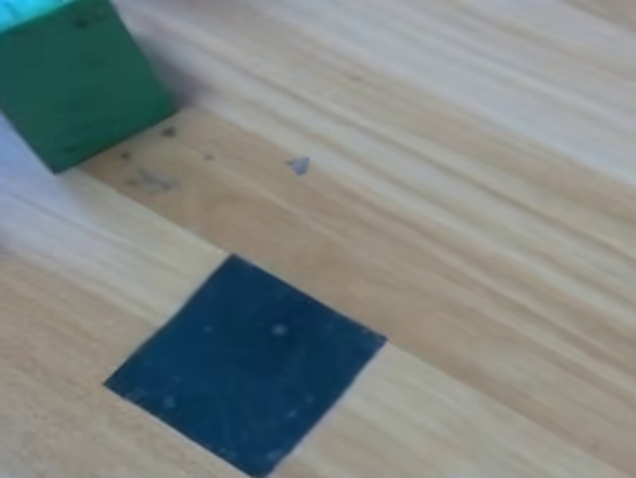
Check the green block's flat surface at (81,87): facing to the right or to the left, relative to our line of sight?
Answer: right
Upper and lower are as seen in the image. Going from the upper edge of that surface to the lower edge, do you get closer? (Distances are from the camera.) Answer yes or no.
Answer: no
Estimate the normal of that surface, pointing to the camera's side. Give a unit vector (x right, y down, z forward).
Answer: (0.45, 0.52, -0.73)
